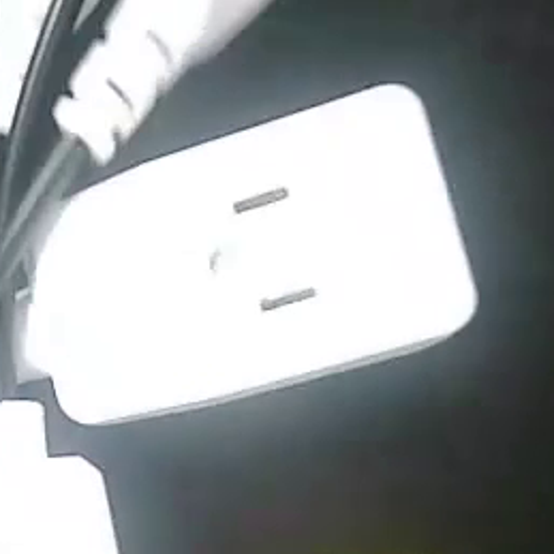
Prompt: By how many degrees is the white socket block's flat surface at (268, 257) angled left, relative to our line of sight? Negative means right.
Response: -6

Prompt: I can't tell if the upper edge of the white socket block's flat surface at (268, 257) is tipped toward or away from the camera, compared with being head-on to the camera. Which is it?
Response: Away.

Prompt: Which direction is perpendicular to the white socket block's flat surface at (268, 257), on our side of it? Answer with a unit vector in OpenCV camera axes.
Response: [0.12, -0.14, -0.98]

